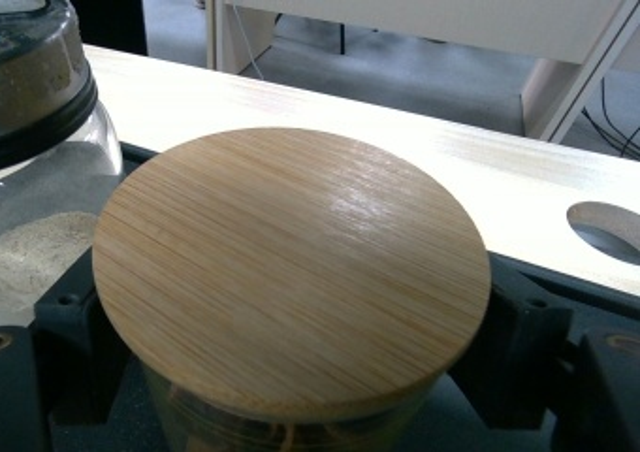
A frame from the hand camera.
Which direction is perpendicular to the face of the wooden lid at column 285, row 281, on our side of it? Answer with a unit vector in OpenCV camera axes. (0.12, -0.68, -0.72)
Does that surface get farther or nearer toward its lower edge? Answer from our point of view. nearer
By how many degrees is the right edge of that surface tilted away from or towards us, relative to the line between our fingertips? towards by 2°
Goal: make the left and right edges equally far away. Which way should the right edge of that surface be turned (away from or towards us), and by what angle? turn it towards us by 4°
